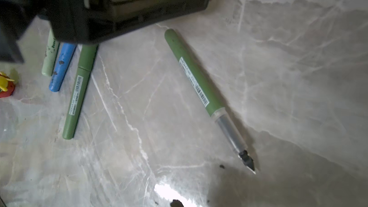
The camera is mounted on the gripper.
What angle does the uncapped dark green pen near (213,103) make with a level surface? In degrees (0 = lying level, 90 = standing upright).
2 degrees
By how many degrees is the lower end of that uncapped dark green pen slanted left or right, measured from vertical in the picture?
31 degrees right
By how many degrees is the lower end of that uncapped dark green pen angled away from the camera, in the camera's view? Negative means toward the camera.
-22
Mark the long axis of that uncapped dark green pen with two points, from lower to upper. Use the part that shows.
(255,173) and (167,28)
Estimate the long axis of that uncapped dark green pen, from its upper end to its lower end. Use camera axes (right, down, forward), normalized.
(0.48, 0.79, -0.39)
